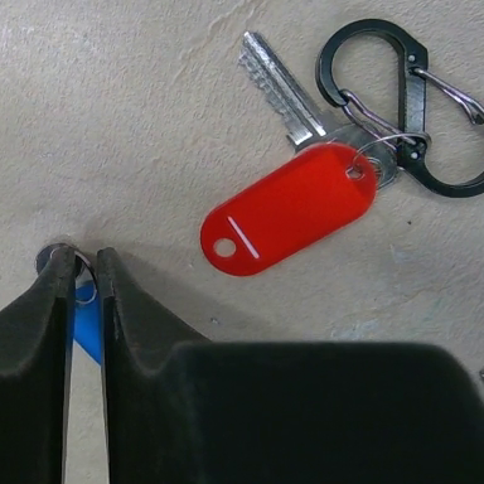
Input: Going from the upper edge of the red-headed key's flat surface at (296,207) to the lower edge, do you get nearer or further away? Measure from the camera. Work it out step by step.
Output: Normal (right, down, forward): (-0.06, 0.32, -0.95)
Result: further away
